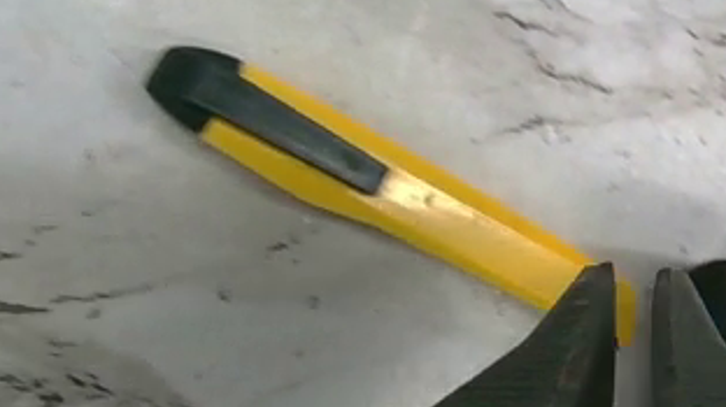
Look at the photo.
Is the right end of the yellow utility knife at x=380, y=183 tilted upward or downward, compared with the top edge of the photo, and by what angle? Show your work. Ends: right x=578, y=286; left x=156, y=66
Result: 28° down
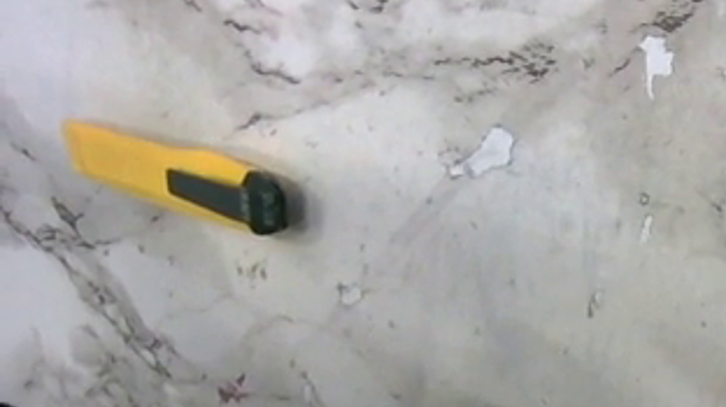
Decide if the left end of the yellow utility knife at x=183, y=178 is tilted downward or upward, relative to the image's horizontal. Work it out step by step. Ends: left x=61, y=141; right x=291, y=211
Result: up
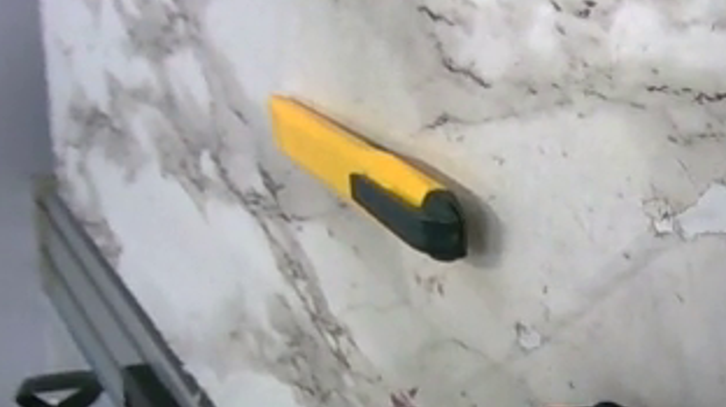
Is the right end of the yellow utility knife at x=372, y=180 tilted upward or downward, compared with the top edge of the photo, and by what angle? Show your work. Ends: right x=470, y=247; left x=265, y=107
Result: 34° down
